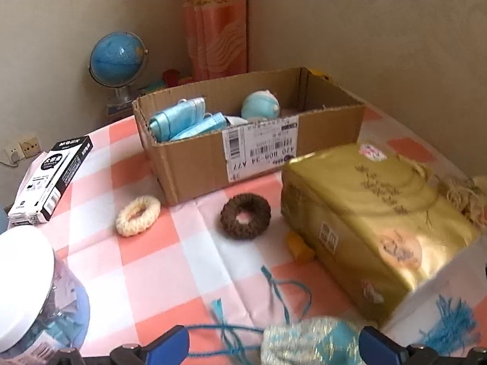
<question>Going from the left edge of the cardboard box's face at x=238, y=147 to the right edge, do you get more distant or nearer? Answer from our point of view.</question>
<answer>More distant</answer>
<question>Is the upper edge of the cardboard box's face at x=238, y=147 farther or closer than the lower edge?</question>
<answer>Closer</answer>
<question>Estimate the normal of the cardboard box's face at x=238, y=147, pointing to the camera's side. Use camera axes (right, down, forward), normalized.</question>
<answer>[0.41, 0.57, -0.71]</answer>
